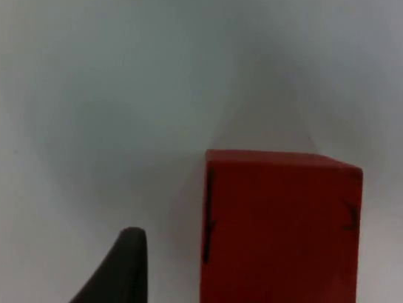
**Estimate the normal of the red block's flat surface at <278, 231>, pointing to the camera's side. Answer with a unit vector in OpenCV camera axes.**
x=-0.02, y=0.00, z=-1.00

